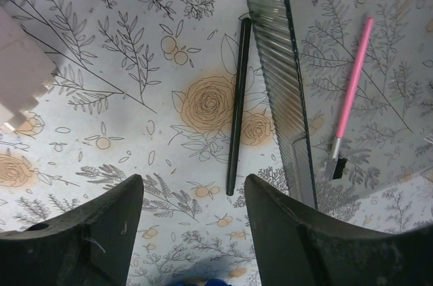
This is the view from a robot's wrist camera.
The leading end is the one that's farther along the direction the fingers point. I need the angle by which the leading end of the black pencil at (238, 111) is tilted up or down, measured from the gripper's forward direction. 72 deg up
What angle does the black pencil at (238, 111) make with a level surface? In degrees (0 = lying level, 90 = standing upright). 1 deg
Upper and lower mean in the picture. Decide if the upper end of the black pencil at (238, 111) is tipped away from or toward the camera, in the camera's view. toward the camera
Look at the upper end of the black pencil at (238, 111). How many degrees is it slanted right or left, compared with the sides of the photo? 5 deg right
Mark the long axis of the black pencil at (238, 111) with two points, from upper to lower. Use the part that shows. (246, 18) and (230, 195)
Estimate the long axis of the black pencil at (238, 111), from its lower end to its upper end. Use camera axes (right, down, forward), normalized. [0.04, -0.85, -0.52]
